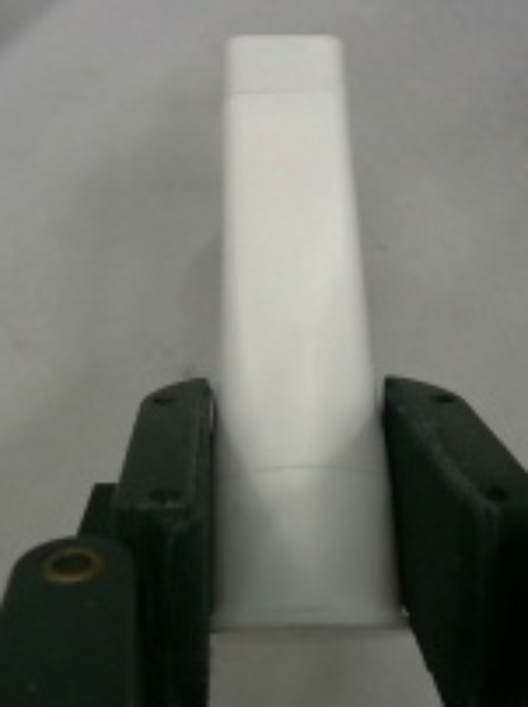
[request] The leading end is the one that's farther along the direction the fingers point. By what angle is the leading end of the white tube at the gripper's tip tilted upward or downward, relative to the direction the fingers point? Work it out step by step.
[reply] Ends: upper [288, 35]; lower [304, 626]
Axis, lower to upper (right, down, forward): [-0.01, -0.91, 0.40]
Fingers: [-0.04, -0.26, 0.97]
Result: upward by 51 degrees
